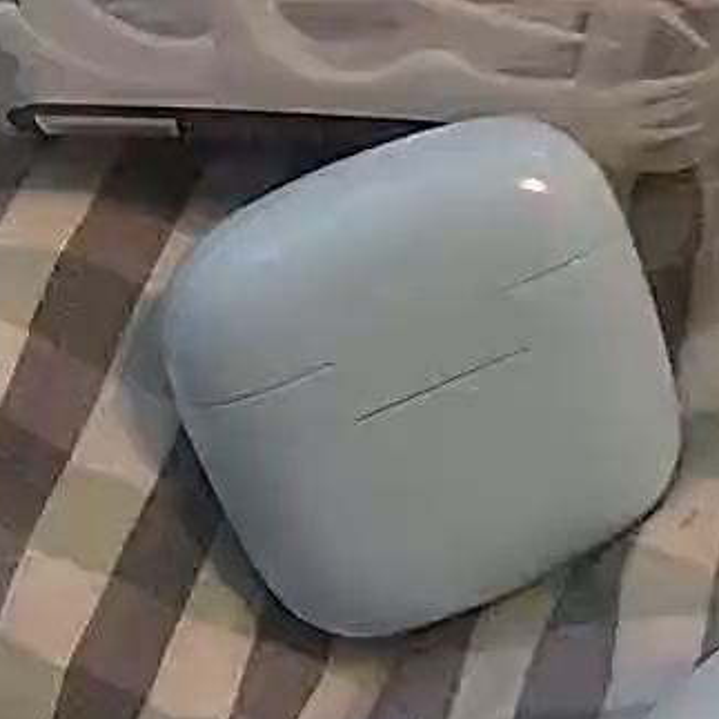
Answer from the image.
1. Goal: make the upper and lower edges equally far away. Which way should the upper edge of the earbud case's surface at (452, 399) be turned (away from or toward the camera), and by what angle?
turn it 4° away from the camera
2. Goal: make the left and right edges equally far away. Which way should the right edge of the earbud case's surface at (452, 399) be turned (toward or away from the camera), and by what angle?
turn it 8° toward the camera
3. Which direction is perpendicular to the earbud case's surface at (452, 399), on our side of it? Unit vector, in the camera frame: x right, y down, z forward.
(0.07, 0.04, -1.00)
